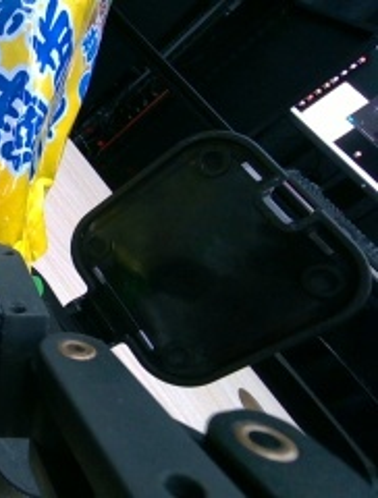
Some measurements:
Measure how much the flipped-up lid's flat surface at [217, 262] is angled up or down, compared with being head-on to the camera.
down by 1 degree
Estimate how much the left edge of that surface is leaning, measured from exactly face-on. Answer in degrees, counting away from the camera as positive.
6
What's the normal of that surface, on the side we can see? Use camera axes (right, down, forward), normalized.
[-0.16, 0.00, -0.99]
